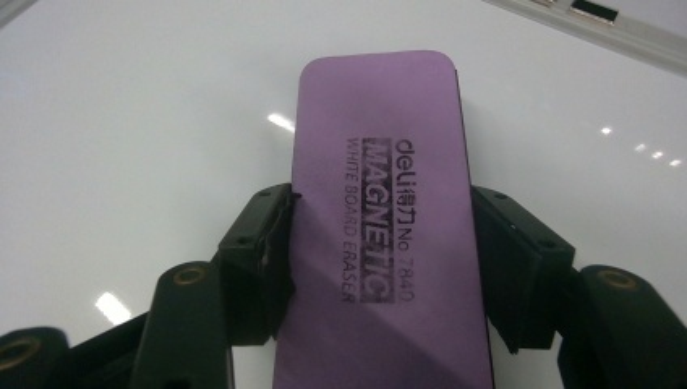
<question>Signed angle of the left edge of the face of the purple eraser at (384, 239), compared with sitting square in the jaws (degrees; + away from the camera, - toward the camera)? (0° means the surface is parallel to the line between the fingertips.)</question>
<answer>7</answer>
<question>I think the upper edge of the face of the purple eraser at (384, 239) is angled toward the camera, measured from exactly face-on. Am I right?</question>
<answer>No</answer>
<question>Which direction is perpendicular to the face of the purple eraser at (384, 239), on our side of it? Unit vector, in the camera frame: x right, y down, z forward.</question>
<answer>(-0.11, -0.31, -0.95)</answer>
